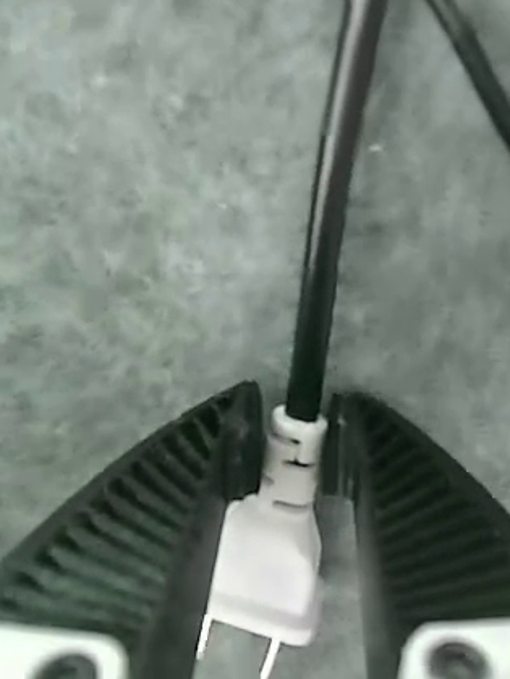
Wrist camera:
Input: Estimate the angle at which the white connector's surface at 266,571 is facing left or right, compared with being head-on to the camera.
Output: 15 degrees left.
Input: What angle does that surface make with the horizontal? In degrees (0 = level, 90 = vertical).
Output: 9 degrees.
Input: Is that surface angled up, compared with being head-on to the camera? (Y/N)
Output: N
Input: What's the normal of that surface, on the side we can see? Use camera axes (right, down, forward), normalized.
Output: x=-0.25, y=0.19, z=-0.95
